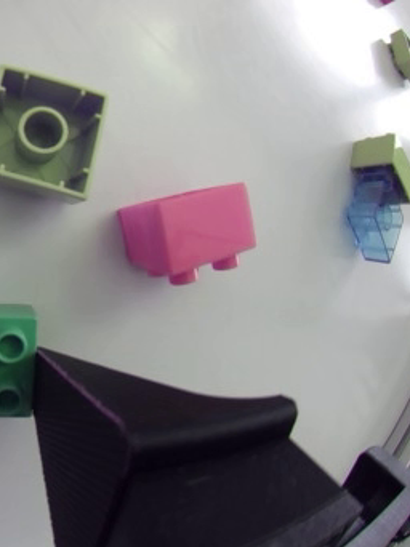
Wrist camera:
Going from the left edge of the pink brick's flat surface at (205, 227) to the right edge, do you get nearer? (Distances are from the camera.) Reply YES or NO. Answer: NO
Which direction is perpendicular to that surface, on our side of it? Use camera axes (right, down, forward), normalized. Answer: x=0.52, y=0.12, z=-0.85
